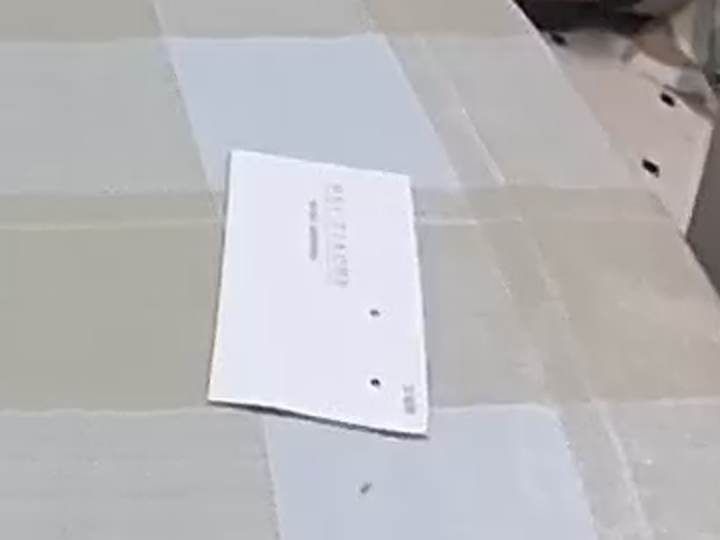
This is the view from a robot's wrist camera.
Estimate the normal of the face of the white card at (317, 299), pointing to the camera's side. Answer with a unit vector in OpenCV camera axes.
x=0.17, y=-0.79, z=-0.59
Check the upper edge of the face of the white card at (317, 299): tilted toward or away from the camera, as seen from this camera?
away from the camera
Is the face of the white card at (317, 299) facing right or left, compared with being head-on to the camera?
right
